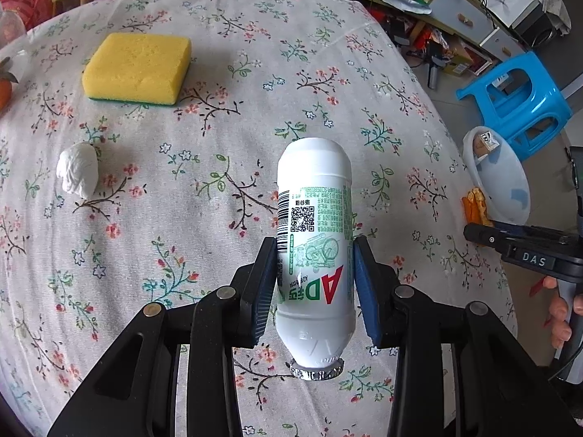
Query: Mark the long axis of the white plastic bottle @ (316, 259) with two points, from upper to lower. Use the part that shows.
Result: (315, 137) and (317, 379)
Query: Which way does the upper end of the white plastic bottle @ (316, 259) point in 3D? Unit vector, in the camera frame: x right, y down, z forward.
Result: (0.02, -0.98, 0.21)
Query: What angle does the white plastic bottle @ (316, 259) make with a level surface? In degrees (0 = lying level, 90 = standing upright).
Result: 3°
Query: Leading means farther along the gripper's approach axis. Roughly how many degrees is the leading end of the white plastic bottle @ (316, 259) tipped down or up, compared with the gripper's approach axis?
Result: 54° up
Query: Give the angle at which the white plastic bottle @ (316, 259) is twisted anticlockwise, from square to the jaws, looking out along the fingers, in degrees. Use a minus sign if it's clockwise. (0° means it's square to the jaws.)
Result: 1
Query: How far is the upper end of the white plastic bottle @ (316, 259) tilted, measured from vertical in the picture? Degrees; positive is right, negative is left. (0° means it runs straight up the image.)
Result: 0
